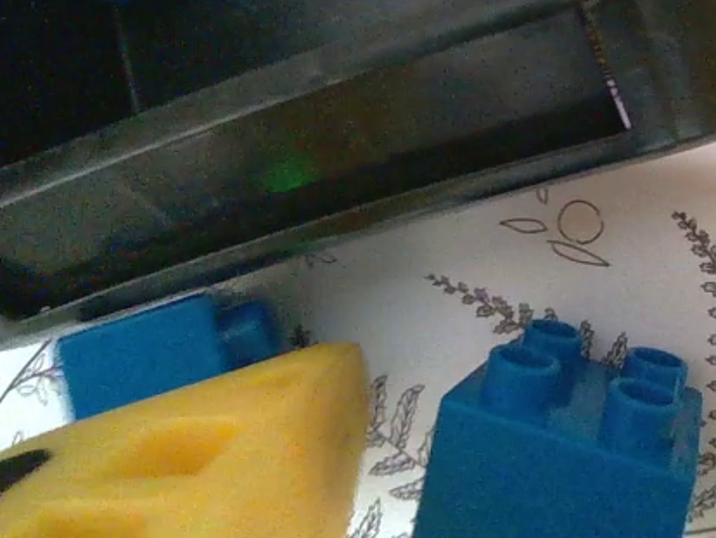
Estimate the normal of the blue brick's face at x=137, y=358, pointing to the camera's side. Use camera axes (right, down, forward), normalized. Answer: (-0.36, 0.07, -0.93)
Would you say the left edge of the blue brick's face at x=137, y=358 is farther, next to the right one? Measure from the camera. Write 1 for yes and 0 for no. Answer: 1
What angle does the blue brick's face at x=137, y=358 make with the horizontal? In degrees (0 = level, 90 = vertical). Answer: 10°
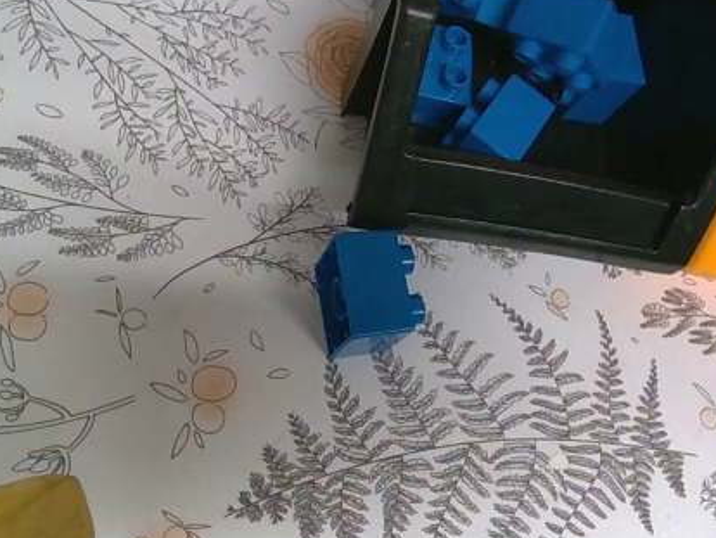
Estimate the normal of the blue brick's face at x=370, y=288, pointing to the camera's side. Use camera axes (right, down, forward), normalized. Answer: (0.23, -0.28, -0.93)
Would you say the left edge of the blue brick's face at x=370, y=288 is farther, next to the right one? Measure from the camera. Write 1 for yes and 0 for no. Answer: 0
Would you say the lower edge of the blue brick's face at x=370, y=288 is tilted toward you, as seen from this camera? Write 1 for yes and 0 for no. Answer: 1
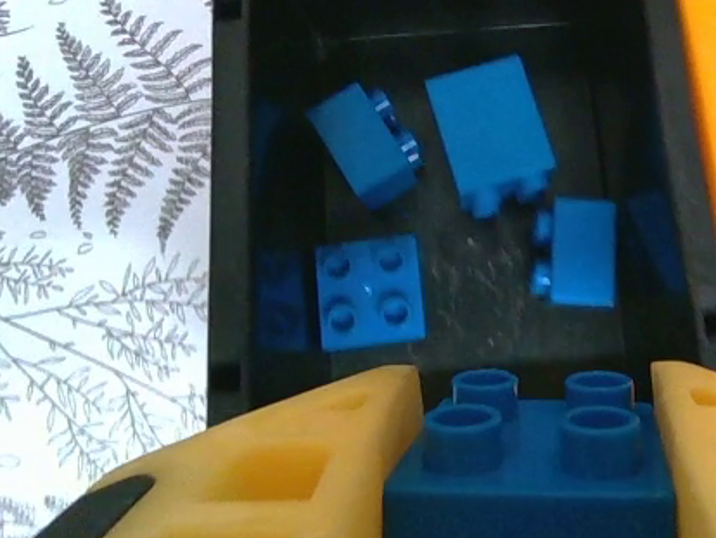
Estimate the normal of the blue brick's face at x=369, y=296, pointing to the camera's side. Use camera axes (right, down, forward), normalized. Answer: (-0.16, -0.05, -0.99)
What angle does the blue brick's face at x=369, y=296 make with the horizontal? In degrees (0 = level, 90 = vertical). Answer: 2°
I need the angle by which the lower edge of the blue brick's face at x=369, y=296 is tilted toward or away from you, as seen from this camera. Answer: toward by 1°
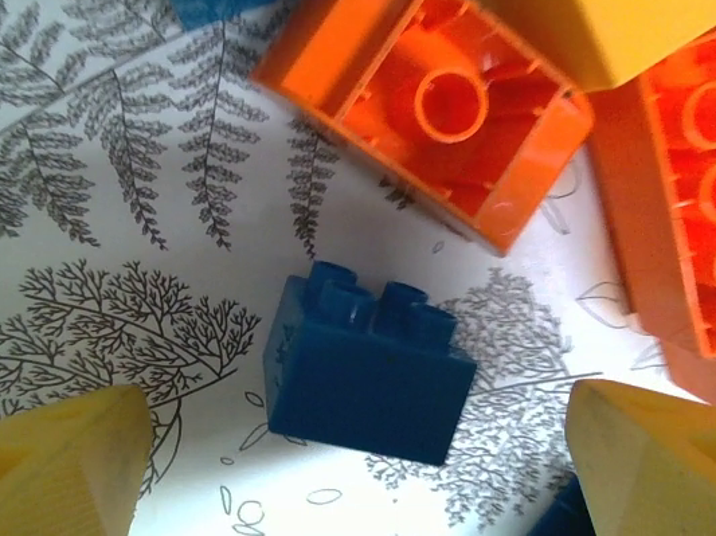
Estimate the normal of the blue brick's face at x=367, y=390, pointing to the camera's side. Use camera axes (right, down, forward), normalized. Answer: (0.18, 0.24, -0.95)
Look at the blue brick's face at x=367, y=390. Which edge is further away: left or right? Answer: right
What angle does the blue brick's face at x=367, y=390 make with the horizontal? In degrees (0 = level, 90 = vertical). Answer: 2°
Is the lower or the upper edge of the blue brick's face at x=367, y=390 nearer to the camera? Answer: upper
